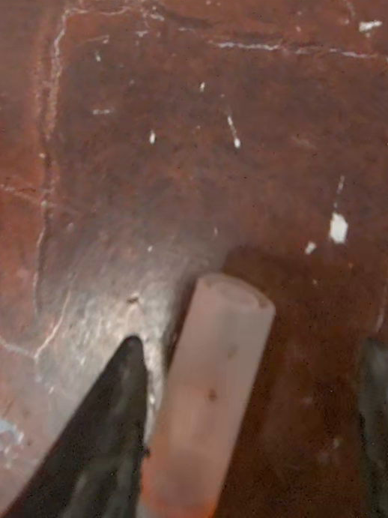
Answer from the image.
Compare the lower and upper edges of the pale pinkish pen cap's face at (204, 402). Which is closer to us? The upper edge
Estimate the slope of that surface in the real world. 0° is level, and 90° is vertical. 6 deg
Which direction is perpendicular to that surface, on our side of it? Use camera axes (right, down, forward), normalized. [-0.19, 0.09, -0.98]
